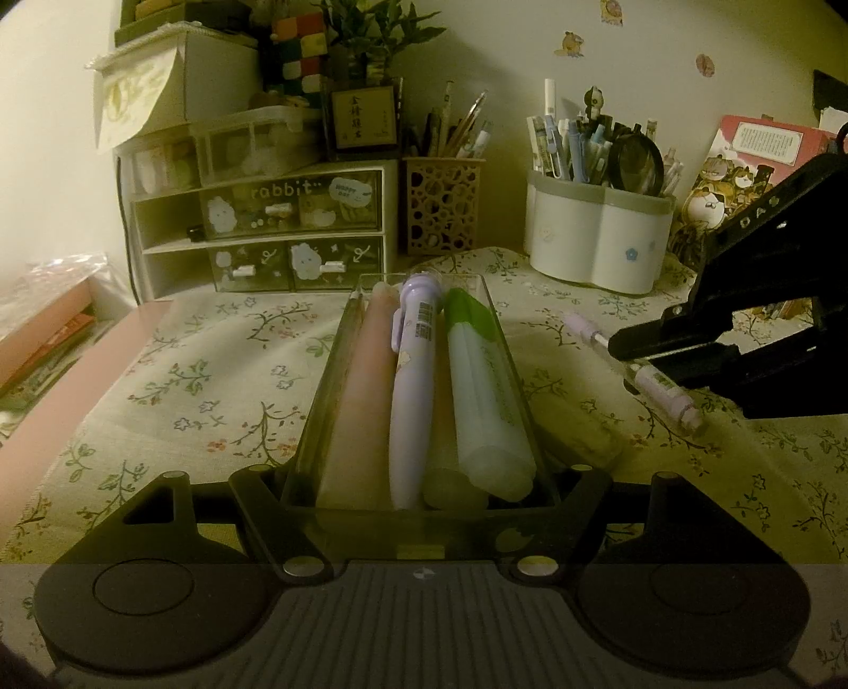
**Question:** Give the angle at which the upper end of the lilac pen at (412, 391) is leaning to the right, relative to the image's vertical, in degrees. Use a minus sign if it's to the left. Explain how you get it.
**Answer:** Ends: upper (420, 272); lower (405, 510)
Result: 4

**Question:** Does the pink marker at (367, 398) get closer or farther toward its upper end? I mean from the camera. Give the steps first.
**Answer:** Ends: upper (386, 283); lower (352, 513)
Axis, lower to upper (right, down, forward): (0.00, -0.58, 0.81)
Result: Farther.

